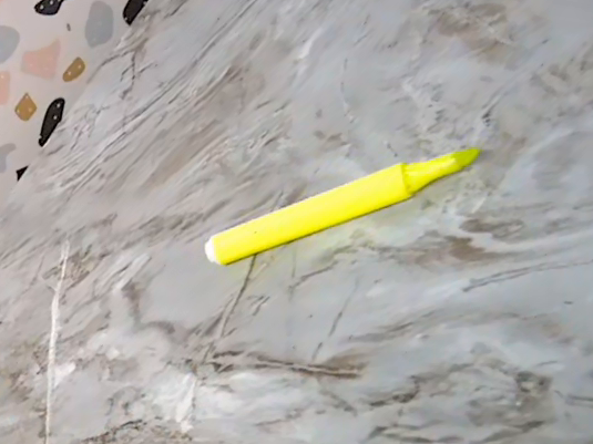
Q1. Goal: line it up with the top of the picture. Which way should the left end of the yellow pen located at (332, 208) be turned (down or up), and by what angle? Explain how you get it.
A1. Ends: left (207, 255); right (479, 152)
Result: turn it 21 deg up

